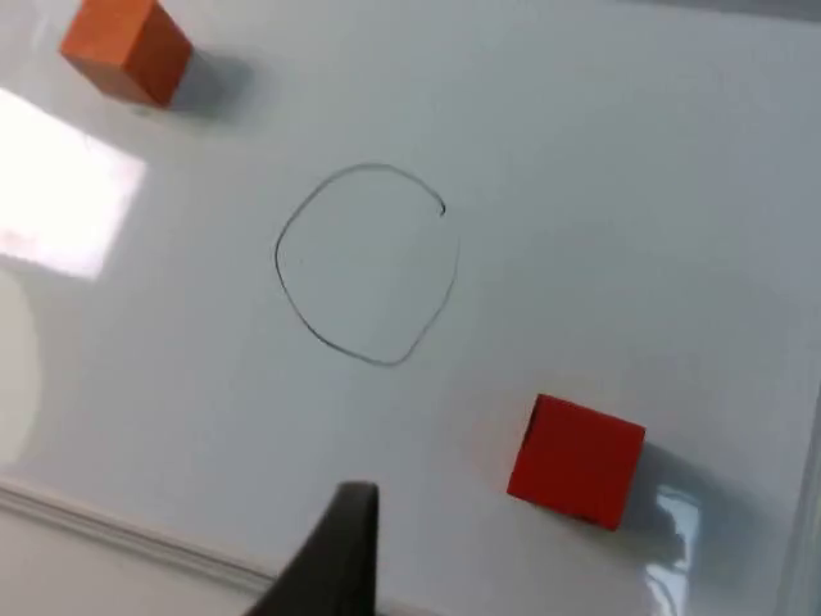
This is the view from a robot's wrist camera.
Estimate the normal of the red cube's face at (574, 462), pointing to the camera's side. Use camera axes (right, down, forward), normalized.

[-0.19, -0.24, -0.95]

